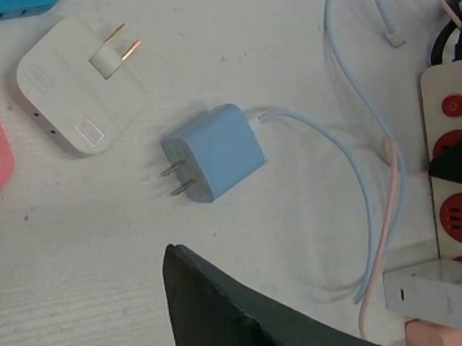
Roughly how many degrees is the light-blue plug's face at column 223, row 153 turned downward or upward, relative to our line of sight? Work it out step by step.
Normal (right, down, forward): [0.61, -0.05, -0.79]
Result: 6 deg up
